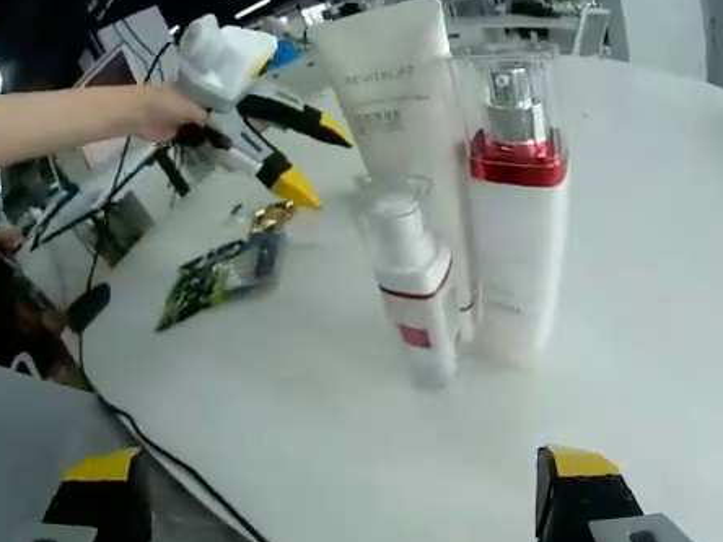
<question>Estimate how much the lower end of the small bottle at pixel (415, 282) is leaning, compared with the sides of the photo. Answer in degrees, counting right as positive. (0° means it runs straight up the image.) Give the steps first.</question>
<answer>Ends: lower (445, 386); upper (380, 180)
Result: 18</answer>
